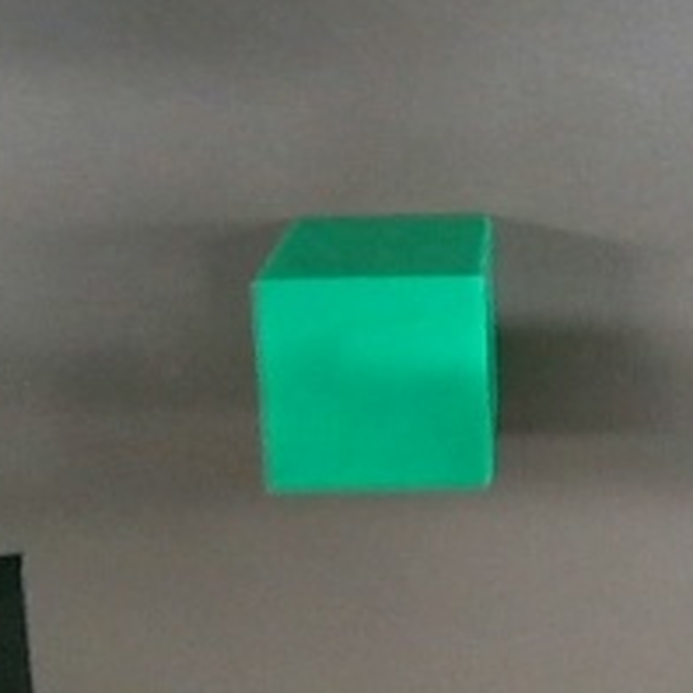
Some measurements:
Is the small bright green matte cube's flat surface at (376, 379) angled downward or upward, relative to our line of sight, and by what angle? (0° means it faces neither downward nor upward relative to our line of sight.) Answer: Downward by 22 degrees.
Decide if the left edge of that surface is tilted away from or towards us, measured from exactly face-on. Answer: Away from us.
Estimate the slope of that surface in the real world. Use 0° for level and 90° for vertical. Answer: 2 degrees.
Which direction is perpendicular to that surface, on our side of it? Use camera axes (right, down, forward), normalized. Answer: (-0.17, 0.35, -0.92)
